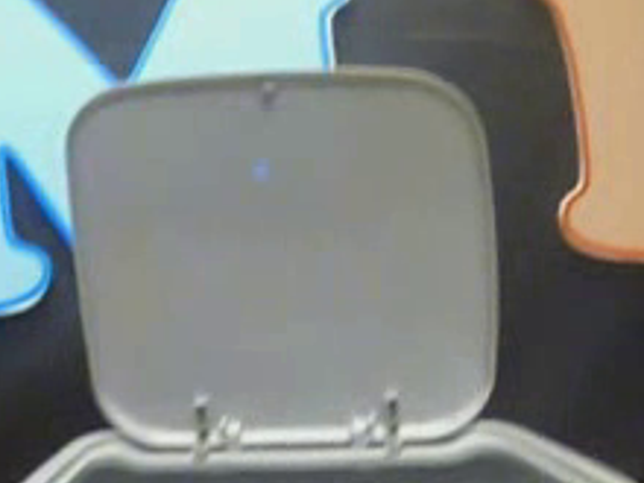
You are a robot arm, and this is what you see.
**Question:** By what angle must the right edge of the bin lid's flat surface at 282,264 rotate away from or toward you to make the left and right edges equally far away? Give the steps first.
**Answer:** Normal (right, down, forward): x=0.08, y=-0.06, z=-0.99
Result: Turn it 2 degrees toward me

